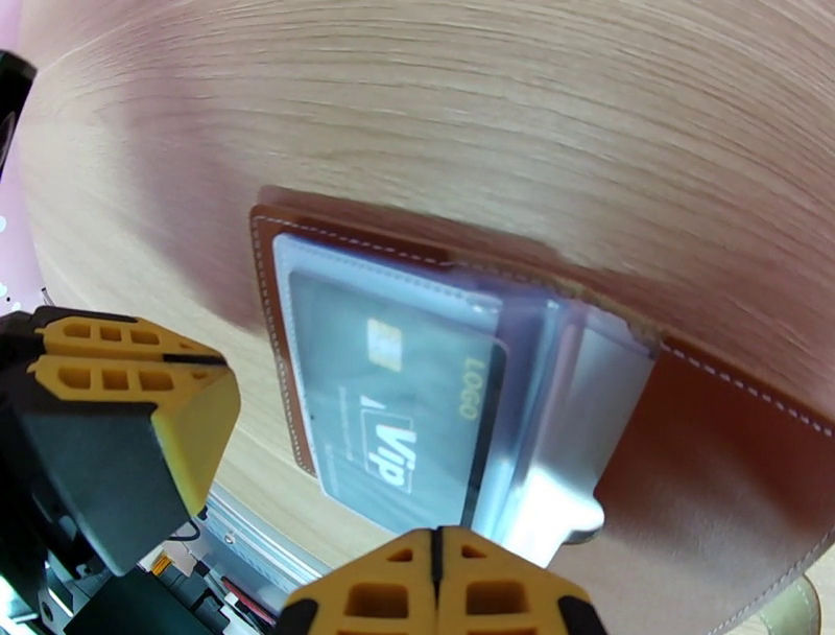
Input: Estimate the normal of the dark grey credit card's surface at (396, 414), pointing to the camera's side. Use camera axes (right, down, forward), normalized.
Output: x=-0.52, y=0.40, z=-0.75
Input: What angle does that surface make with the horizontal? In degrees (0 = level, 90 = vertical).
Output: 3 degrees
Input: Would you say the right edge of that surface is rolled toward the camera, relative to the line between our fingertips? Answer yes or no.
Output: Yes
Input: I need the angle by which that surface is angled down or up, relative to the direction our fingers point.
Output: 1 degree down
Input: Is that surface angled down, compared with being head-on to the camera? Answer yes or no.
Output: Yes
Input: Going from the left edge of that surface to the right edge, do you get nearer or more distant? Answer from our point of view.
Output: Nearer
